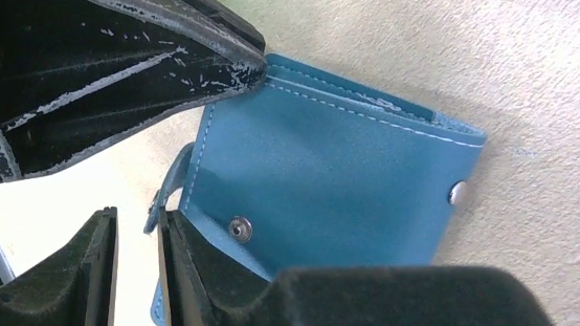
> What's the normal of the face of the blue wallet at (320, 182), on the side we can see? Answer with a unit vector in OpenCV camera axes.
[-0.38, 0.15, -0.91]
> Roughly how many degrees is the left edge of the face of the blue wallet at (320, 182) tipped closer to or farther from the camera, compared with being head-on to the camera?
19 degrees farther.
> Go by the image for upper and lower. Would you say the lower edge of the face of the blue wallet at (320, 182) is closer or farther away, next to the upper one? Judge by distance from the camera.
Farther away.
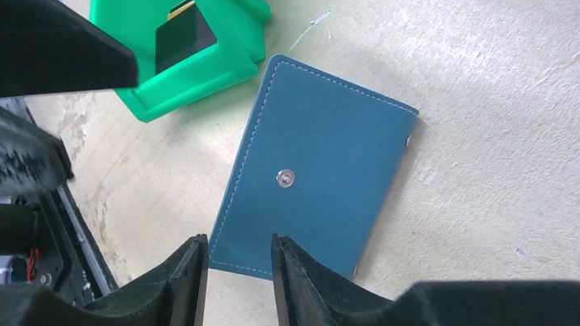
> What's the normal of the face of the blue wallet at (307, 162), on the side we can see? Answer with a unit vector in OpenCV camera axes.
[0.31, 0.15, -0.94]
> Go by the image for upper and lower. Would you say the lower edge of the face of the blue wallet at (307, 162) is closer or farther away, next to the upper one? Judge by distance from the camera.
Farther away.
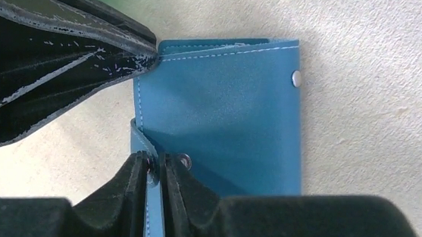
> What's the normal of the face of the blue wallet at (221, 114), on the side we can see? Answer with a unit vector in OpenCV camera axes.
[-0.36, 0.22, -0.91]
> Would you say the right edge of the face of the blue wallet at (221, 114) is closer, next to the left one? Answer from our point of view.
Yes.
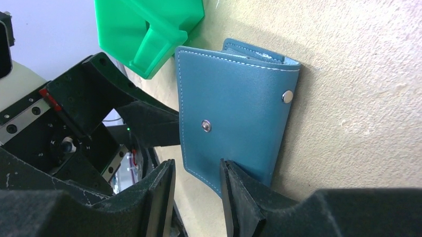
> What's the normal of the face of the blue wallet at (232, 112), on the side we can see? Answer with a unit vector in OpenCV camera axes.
[-0.70, 0.33, -0.63]
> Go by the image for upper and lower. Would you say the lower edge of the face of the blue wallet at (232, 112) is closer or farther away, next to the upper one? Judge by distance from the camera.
Farther away.
